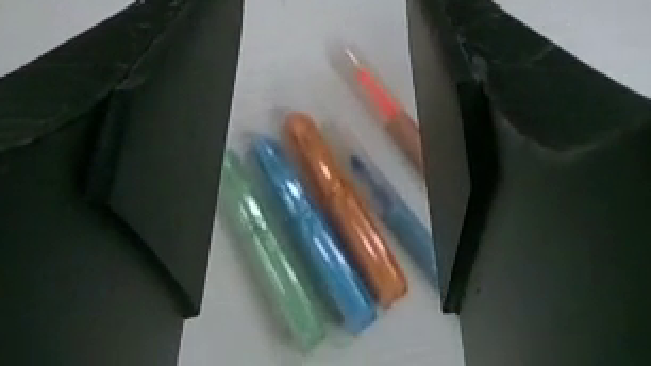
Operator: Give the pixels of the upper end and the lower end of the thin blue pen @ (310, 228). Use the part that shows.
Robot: (258, 135) and (366, 328)
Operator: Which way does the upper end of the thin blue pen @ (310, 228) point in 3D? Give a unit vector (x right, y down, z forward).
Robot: (-0.52, -0.83, 0.21)
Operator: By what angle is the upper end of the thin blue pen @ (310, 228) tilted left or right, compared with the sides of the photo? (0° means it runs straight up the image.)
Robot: 29° left.
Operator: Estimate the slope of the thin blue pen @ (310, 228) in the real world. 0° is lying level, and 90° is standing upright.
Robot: 9°.
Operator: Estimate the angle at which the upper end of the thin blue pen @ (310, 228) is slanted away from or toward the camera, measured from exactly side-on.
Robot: 10° away from the camera.
